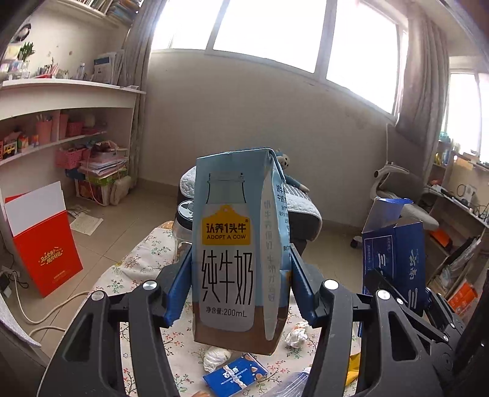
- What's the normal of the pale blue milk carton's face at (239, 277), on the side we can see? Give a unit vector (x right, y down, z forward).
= [-0.17, -0.28, -0.95]
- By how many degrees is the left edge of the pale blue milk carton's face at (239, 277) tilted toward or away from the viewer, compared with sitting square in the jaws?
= Away from the viewer by 12°
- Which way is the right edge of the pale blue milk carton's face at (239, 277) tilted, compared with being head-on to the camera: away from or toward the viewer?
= Toward the viewer
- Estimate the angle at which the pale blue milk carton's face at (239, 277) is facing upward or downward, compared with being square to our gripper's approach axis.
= Upward by 31°
